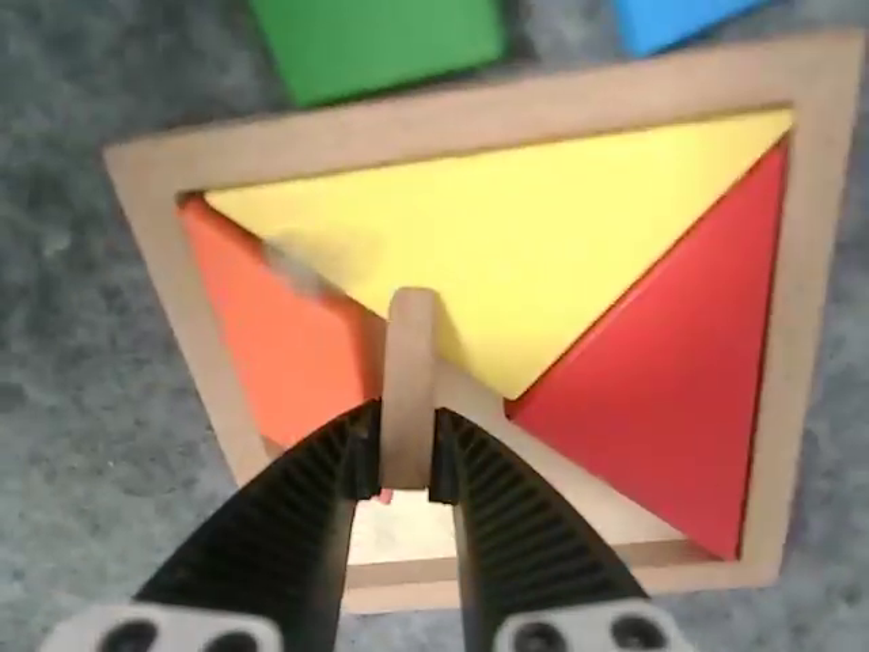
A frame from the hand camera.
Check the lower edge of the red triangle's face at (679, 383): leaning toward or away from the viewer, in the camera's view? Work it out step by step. Normal (right, down, forward): [-0.03, 0.44, -0.90]
Result: Away from the viewer.
